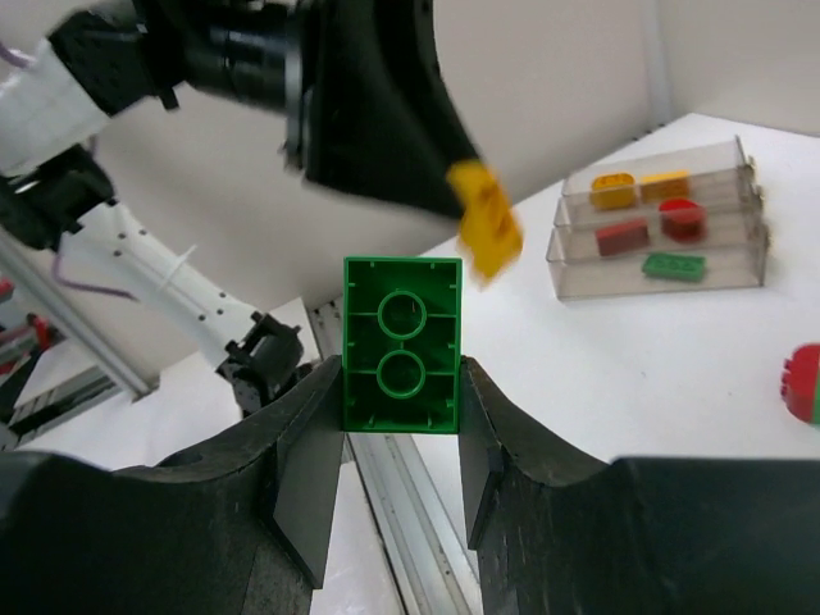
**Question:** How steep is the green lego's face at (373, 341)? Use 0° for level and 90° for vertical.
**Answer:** 49°

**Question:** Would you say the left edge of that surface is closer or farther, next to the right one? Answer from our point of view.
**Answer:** farther

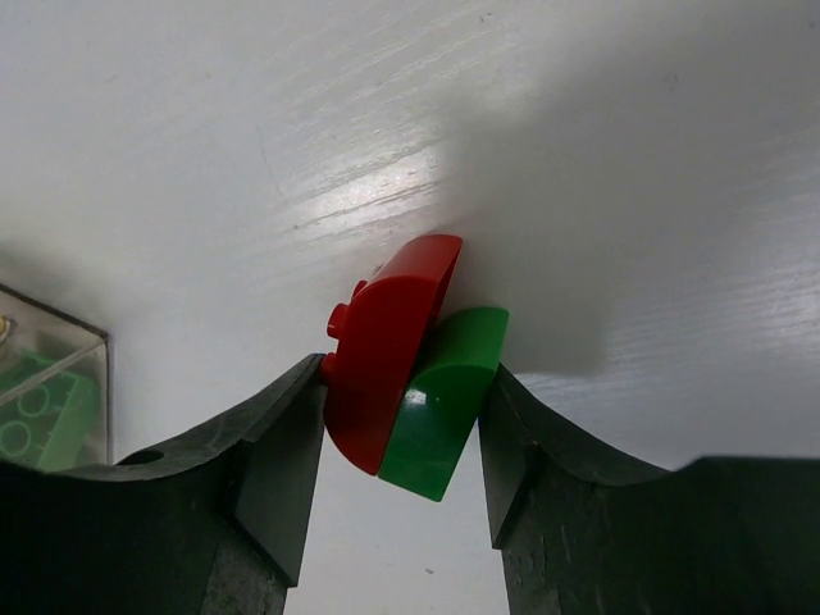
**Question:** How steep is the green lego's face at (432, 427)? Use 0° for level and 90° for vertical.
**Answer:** 6°

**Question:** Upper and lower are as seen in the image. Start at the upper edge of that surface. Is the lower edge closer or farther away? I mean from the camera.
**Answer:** farther away

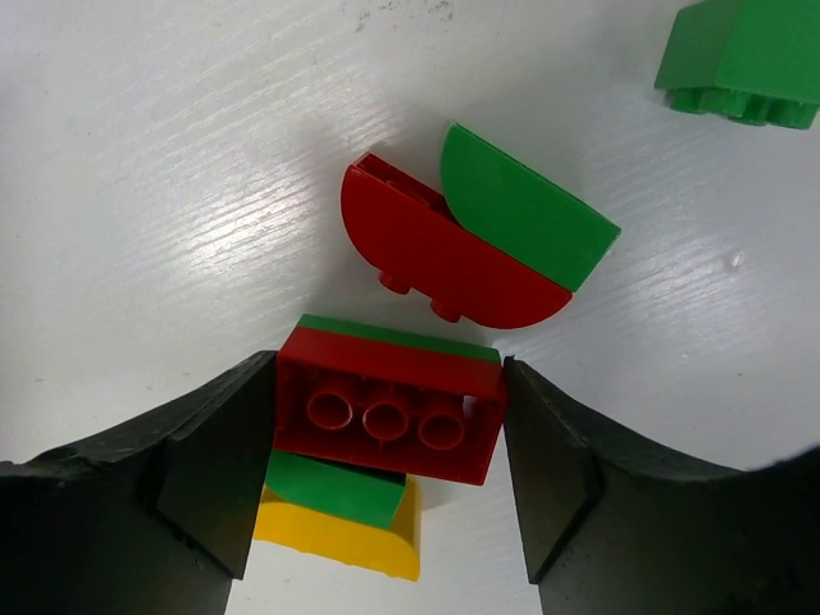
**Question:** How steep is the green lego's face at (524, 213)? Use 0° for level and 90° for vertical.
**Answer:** 1°

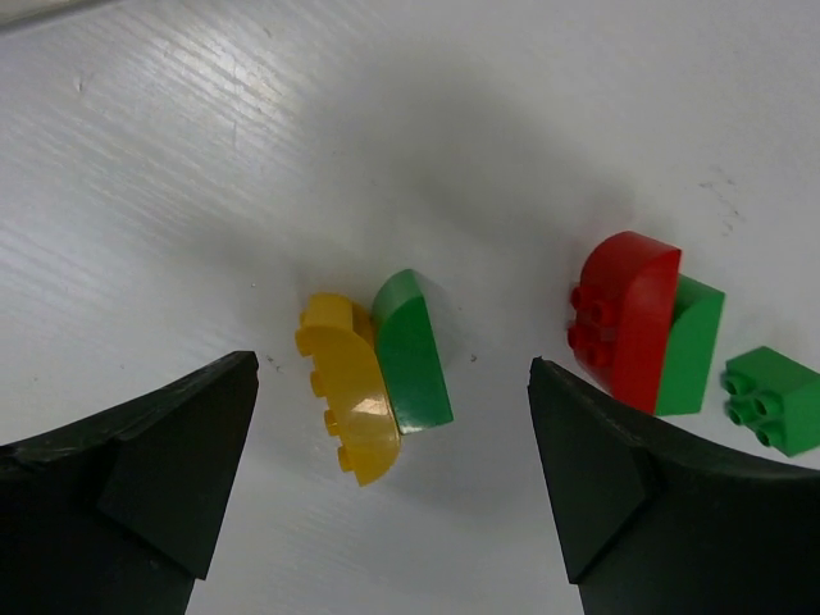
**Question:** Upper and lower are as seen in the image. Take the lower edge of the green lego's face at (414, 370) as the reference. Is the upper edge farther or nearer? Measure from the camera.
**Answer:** nearer

